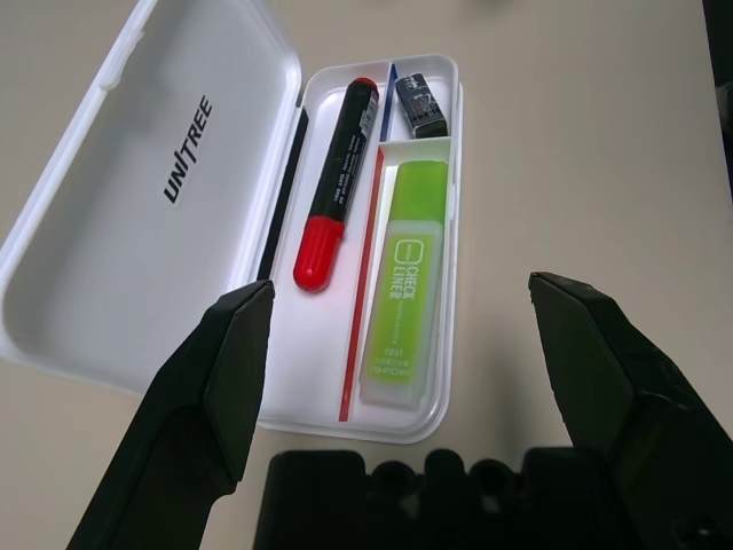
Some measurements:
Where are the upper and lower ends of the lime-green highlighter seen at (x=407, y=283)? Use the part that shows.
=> (x=424, y=160) and (x=390, y=406)
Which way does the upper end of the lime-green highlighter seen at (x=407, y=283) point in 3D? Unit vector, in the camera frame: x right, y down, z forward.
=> x=0.16, y=-0.89, z=0.43
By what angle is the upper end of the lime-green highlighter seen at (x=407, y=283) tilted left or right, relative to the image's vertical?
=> 8° right.
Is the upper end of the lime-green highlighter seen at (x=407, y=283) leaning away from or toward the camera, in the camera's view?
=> Away.
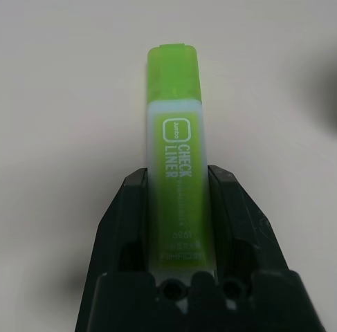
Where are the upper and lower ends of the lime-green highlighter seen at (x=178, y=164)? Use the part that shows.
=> (x=173, y=44) and (x=182, y=283)
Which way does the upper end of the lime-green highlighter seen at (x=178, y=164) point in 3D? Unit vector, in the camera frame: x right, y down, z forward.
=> x=-0.02, y=-0.94, z=0.33
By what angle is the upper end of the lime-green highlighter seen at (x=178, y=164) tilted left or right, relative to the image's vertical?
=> 2° left.
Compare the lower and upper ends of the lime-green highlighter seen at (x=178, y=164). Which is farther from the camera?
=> Upper.
